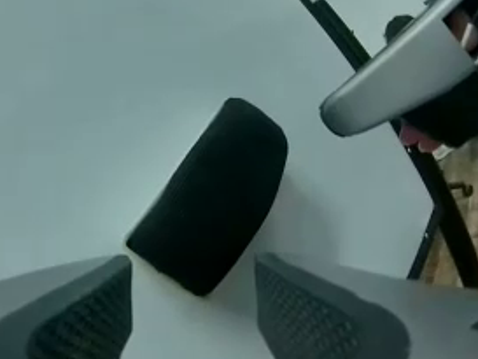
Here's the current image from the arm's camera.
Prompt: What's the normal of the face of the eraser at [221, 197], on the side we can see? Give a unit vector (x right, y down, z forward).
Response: [0.45, -0.18, -0.87]

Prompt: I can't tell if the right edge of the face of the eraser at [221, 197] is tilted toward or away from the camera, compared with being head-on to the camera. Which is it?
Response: away

